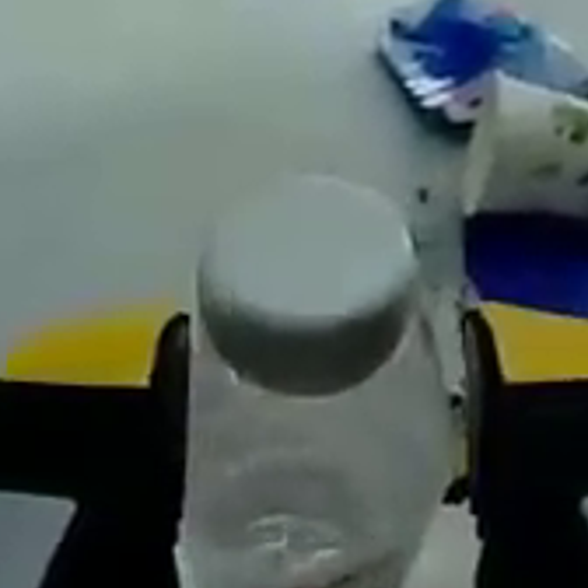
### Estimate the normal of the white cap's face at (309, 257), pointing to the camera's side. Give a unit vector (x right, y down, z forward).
[0.02, -0.59, -0.81]

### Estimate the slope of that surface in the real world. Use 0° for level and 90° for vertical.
5°

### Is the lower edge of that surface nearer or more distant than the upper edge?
nearer

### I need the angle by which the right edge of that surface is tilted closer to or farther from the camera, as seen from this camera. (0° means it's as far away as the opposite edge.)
2° farther

